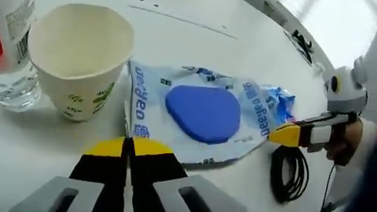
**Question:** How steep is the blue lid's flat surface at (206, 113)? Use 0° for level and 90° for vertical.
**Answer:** 2 degrees

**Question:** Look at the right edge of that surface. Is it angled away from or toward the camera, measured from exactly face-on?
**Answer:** Away

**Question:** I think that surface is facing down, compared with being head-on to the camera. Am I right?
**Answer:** Nope

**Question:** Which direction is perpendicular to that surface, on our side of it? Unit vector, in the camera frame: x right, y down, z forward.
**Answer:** (0.50, -0.45, -0.74)

